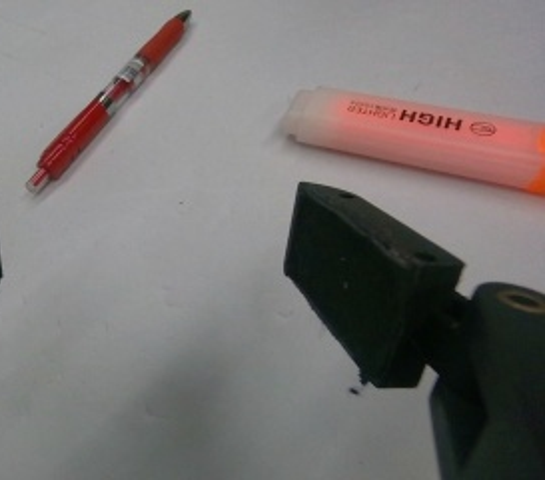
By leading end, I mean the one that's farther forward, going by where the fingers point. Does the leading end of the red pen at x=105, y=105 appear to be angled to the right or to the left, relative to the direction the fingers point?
Right.

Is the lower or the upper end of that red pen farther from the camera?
Upper.

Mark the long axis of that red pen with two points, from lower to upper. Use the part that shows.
x=28, y=190 and x=189, y=12

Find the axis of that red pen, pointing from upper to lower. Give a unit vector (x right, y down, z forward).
x=-0.37, y=0.74, z=-0.57

